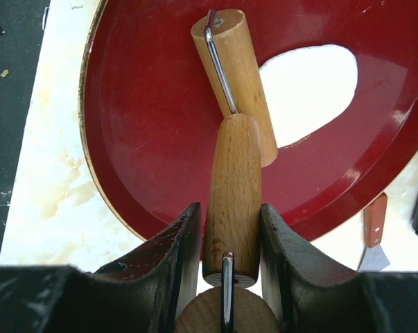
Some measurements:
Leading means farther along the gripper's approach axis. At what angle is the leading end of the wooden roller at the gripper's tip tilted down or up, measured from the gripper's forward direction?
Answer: up by 1°
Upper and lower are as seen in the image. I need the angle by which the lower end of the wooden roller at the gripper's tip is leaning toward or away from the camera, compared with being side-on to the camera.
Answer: toward by 36°
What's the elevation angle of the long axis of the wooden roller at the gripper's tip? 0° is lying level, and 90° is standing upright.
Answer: 62°
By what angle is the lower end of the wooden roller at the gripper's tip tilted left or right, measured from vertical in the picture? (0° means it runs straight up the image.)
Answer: left by 3°
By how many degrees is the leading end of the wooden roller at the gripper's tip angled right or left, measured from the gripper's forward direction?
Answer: right by 2°
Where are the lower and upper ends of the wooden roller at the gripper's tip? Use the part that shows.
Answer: (229, 286) and (239, 114)
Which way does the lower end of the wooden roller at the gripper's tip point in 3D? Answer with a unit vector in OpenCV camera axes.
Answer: [-0.10, 0.77, -0.62]
